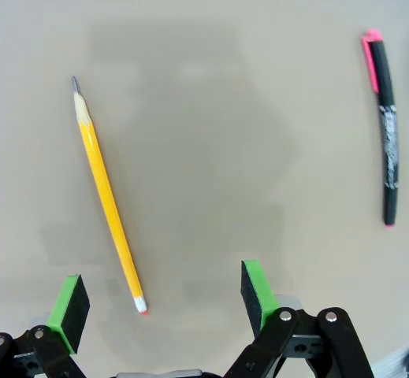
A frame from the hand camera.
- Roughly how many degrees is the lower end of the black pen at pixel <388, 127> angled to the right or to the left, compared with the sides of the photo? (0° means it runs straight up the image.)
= 6° right
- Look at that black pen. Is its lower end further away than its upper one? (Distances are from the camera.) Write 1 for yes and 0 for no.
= 1
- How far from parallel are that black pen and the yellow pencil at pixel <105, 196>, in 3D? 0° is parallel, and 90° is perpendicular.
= 6°
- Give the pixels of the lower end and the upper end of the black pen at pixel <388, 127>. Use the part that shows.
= <390, 226> and <369, 30>
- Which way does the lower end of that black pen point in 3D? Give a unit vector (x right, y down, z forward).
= (0.26, 0.90, 0.35)
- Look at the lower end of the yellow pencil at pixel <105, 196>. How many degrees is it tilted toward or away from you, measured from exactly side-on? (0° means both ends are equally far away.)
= 21° away
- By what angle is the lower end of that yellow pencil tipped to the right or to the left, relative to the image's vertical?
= 17° right
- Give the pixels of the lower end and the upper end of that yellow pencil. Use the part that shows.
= <144, 314> and <72, 76>
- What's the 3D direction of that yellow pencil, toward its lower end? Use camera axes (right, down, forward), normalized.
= (0.17, 0.92, 0.35)
